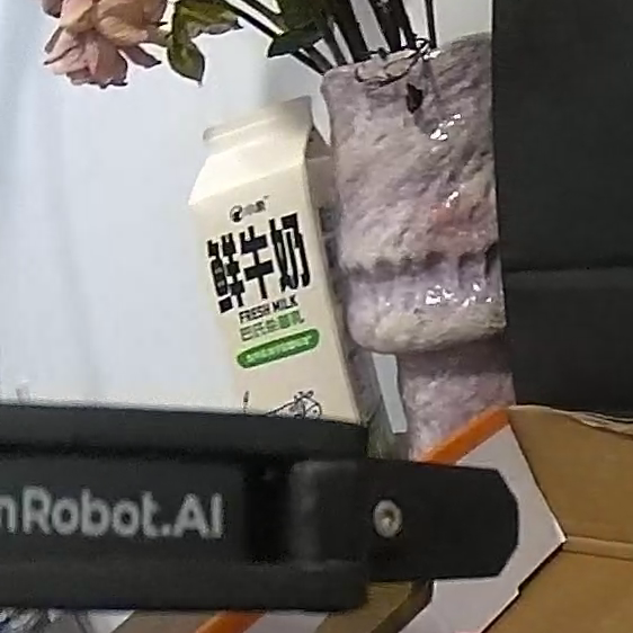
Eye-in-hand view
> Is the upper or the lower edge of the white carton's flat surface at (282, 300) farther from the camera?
The lower edge
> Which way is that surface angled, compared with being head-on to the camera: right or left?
Left
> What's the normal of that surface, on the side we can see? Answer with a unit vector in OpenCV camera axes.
(-0.24, 0.20, -0.95)
